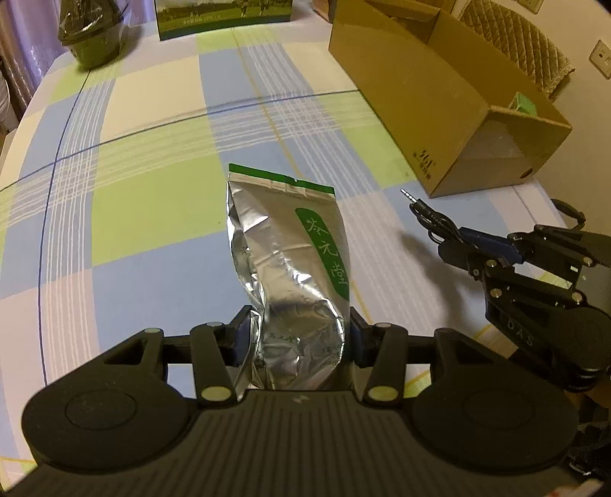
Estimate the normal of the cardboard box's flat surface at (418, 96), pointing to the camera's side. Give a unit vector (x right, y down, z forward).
x=-0.96, y=0.21, z=-0.20

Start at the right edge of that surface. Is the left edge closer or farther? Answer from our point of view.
farther

